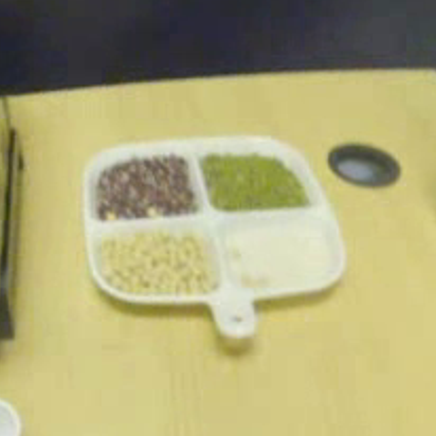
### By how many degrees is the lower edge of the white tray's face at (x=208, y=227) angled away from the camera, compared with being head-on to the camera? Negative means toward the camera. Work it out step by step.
Normal (right, down, forward): x=0.04, y=-0.77, z=-0.64
Result: -49

